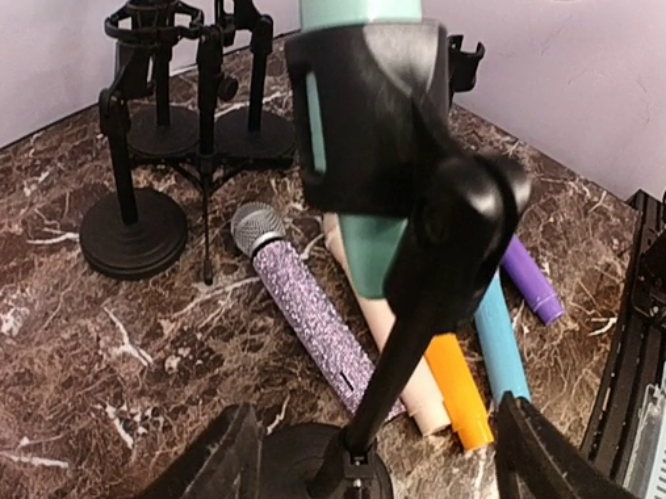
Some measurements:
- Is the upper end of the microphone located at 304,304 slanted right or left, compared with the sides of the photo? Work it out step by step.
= Ends: upper 243,205; lower 370,401
Result: left
